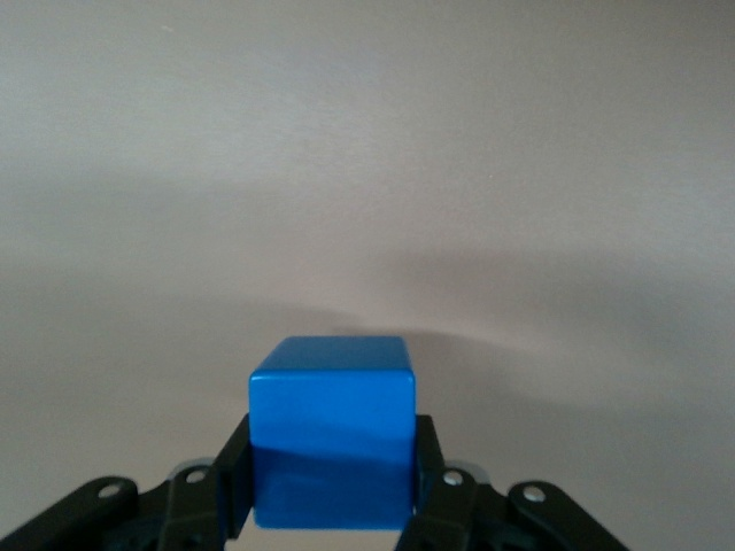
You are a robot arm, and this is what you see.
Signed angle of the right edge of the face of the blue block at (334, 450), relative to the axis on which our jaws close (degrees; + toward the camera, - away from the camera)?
2
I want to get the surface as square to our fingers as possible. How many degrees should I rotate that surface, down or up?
turn it 4° down
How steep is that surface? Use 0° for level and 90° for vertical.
10°
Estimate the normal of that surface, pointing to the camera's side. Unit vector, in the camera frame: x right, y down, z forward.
x=-0.03, y=0.04, z=-1.00
